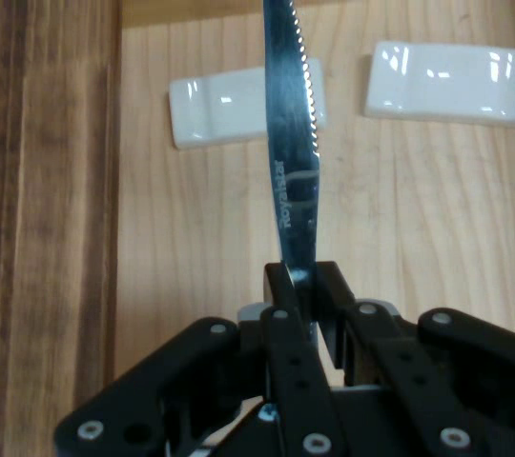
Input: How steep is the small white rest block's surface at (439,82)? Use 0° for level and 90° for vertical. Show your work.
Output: Normal (right, down, forward): [-0.12, -0.06, -0.99]
Up: [-0.14, -0.17, -0.97]
Result: 6°
